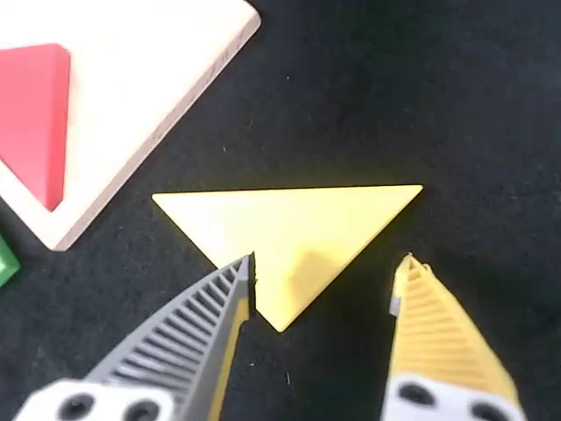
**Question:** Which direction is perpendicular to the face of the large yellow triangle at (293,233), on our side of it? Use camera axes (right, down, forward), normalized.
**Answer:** x=-0.19, y=-0.10, z=-0.98

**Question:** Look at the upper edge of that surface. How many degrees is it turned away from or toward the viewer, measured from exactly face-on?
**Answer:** Away by 2 degrees

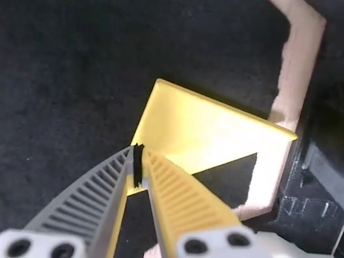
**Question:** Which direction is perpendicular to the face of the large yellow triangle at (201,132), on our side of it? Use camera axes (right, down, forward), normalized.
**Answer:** x=0.02, y=0.45, z=-0.89

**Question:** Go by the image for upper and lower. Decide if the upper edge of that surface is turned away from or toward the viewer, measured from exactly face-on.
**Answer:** Toward

